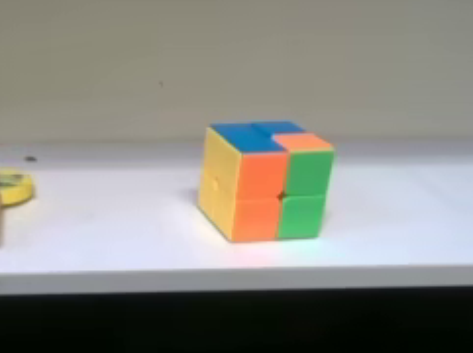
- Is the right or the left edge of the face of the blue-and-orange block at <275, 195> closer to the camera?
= The left edge.
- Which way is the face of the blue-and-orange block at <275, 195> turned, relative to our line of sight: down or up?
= Down.
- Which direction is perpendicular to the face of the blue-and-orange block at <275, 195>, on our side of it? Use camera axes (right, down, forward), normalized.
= x=0.35, y=0.39, z=-0.85
